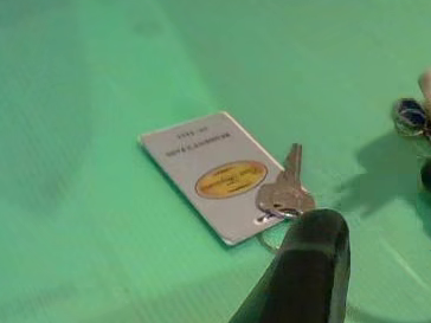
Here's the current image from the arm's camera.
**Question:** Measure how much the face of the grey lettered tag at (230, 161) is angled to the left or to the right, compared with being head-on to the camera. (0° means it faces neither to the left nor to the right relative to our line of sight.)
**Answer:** 3 degrees right

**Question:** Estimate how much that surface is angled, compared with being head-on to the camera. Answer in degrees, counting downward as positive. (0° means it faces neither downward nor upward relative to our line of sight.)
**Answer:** -47

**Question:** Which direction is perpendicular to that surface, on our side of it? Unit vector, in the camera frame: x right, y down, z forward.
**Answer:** (0.02, -0.73, -0.69)

